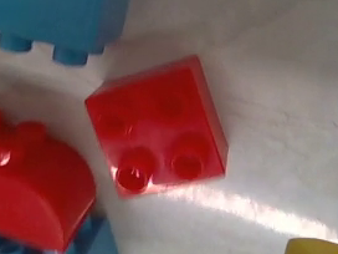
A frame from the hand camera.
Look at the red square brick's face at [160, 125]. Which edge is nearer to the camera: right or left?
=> The right edge.
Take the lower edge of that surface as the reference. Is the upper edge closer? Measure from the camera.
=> Yes.
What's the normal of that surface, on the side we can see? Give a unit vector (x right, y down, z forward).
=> x=-0.13, y=0.32, z=-0.94
